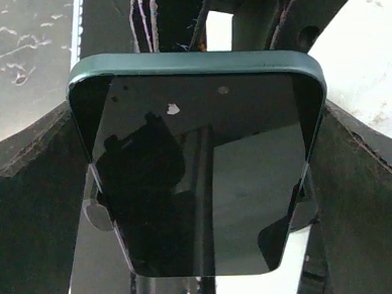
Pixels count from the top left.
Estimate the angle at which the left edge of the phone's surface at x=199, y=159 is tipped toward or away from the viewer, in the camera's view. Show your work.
Normal (right, down, forward): (0.00, 0.76, -0.64)
Result: 0°

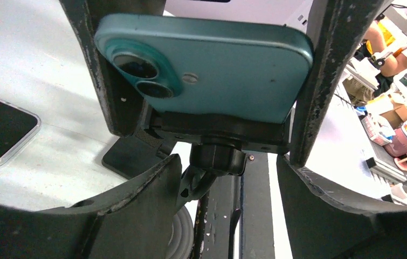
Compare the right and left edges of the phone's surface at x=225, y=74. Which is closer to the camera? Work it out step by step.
Normal (right, down, forward): (-0.15, 0.93, -0.35)
Result: Right

